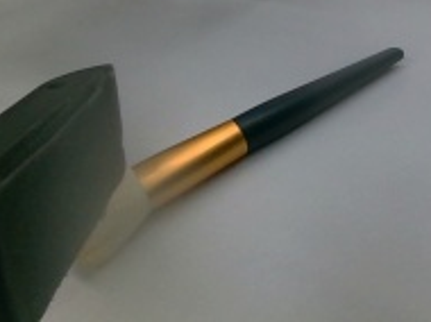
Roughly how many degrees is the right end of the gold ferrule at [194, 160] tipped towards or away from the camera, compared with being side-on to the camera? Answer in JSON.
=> {"direction": "away", "degrees": 8}
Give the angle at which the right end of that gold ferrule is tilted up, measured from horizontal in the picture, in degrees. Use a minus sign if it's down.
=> 29
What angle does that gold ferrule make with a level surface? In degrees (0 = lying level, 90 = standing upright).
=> 1°.
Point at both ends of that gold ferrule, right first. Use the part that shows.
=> [242, 134] and [143, 188]
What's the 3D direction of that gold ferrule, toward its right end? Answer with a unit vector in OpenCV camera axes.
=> x=0.87, y=-0.47, z=0.16
